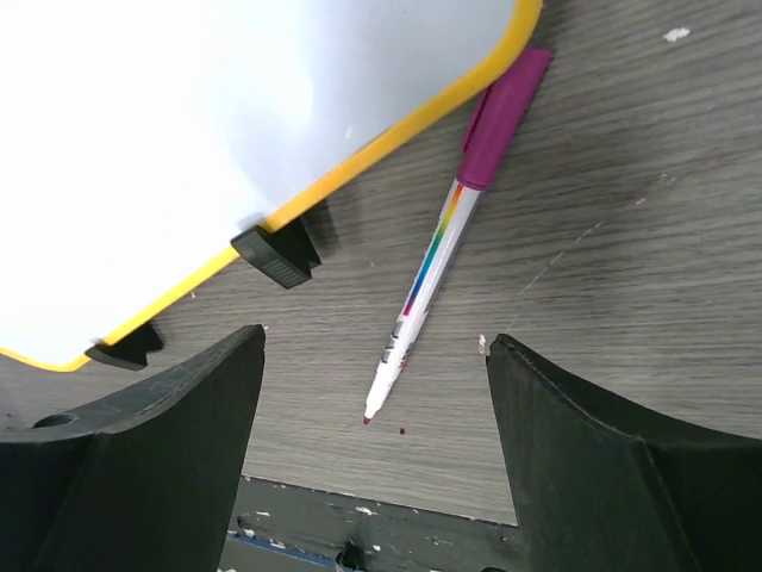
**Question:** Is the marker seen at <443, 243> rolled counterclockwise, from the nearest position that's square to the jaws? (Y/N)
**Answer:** N

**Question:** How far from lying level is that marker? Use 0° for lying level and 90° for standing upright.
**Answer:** 2°.

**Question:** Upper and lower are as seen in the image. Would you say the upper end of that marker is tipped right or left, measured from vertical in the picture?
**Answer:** Right.

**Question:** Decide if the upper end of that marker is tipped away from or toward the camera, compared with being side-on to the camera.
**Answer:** Toward.

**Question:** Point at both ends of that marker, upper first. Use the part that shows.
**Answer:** <529, 44> and <365, 424>

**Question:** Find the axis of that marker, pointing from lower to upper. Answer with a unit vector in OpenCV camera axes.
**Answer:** (0.28, -0.77, -0.57)

